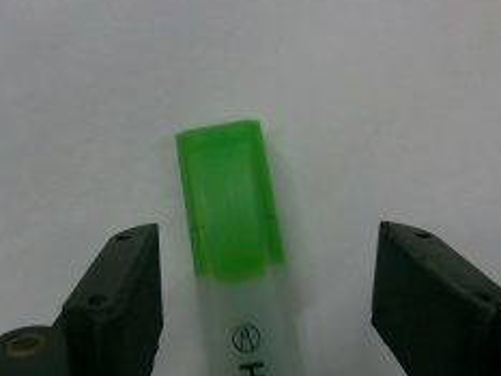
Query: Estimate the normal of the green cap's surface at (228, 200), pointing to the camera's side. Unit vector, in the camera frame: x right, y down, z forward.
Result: [0.01, -0.17, -0.99]
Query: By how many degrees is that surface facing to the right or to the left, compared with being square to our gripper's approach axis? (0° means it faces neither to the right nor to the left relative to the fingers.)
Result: 2° to the left
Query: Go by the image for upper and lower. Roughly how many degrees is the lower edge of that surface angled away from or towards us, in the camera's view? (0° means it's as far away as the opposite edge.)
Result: 8° towards us
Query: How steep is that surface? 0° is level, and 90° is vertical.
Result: 2°
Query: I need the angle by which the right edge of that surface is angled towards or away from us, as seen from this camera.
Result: 2° towards us
